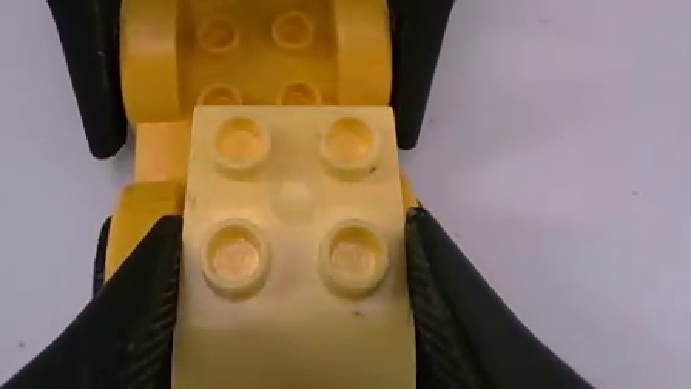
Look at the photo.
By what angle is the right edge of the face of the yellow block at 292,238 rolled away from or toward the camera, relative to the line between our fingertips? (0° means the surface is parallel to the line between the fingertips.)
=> away from the camera by 2°
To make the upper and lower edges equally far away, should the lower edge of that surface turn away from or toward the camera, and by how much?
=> turn it away from the camera by 11°
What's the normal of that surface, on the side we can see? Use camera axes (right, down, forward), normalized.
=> x=0.10, y=-0.25, z=-0.96
